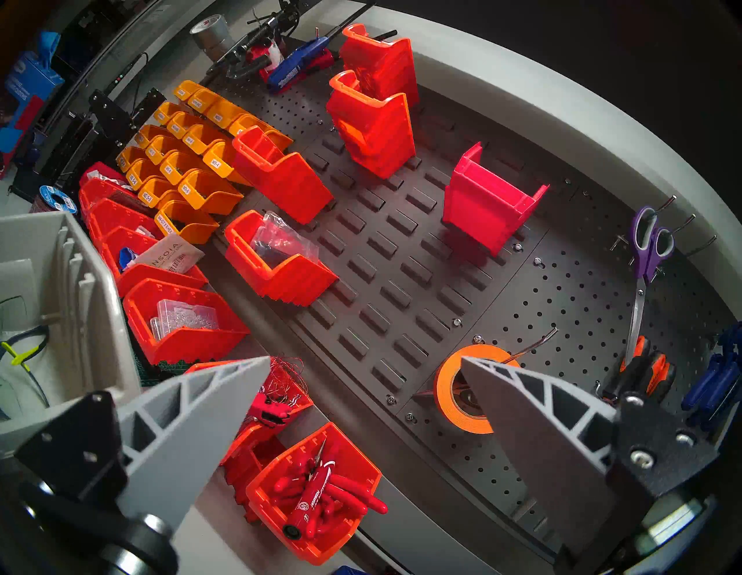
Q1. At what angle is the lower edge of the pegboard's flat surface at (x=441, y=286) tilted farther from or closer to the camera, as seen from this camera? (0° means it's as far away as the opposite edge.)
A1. 12 degrees closer

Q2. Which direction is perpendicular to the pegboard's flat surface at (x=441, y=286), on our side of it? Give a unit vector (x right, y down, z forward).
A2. [-0.20, -0.21, -0.96]

